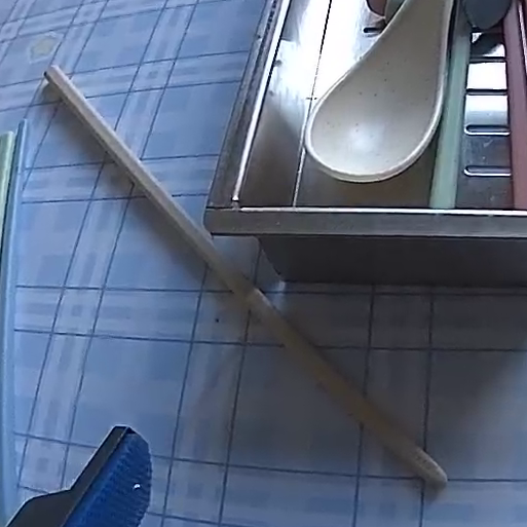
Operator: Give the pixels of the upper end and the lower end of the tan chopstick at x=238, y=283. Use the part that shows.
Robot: x=47, y=69 and x=442, y=487
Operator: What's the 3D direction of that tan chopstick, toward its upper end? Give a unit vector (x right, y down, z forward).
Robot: [-0.61, -0.61, 0.51]
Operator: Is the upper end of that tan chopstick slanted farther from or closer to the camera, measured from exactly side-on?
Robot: farther from the camera
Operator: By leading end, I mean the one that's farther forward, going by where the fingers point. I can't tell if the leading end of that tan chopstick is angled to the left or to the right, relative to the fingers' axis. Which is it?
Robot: to the left
